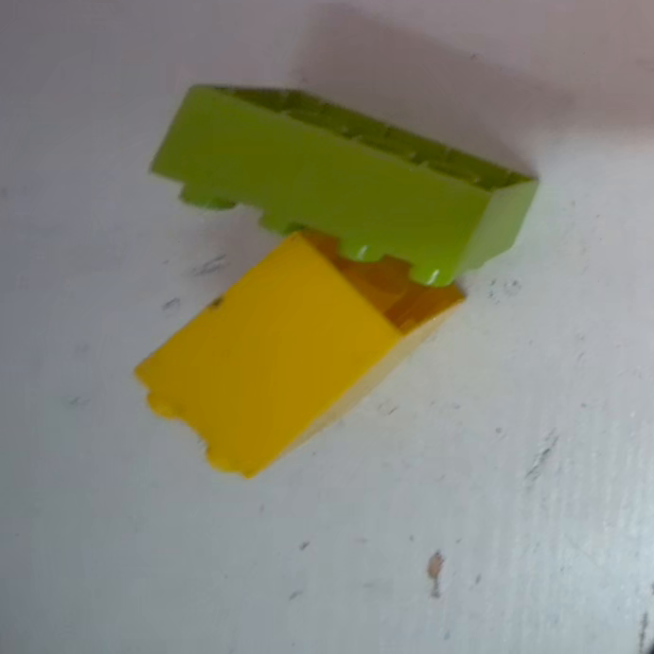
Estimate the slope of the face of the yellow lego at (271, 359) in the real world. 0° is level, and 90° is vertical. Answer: 1 degree
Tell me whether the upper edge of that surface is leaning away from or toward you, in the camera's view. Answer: toward
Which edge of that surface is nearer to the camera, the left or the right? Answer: right
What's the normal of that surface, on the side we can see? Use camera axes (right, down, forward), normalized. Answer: x=-0.50, y=0.22, z=-0.83
